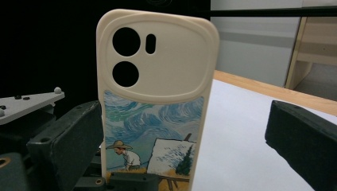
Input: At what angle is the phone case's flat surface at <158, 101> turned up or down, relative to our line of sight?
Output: Down by 21°
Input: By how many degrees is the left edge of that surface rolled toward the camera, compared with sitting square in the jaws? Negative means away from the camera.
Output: 2
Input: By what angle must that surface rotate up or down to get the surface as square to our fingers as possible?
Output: Turn it up by 1°
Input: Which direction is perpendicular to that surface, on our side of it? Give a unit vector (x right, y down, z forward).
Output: (0.04, 0.32, -0.95)
